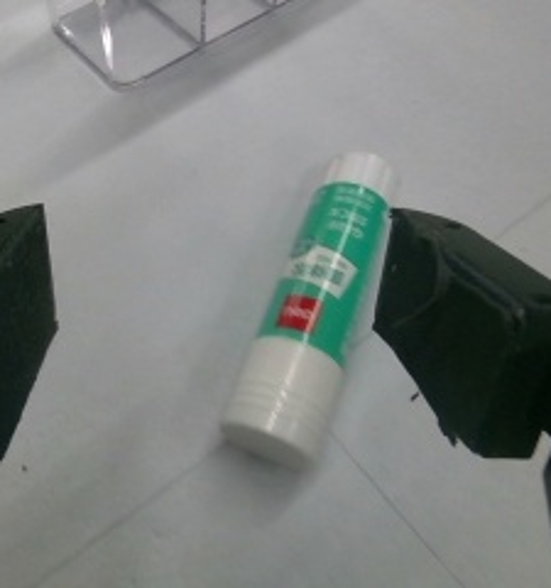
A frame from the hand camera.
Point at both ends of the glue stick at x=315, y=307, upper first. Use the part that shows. x=368, y=153 and x=264, y=456
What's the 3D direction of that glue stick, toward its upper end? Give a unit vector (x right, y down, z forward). x=0.31, y=-0.82, z=0.48
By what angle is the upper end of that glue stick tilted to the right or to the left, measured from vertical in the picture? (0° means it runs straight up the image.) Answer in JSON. {"direction": "right", "degrees": 19}
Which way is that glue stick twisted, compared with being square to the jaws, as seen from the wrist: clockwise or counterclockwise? CW
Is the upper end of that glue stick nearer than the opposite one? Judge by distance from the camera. no
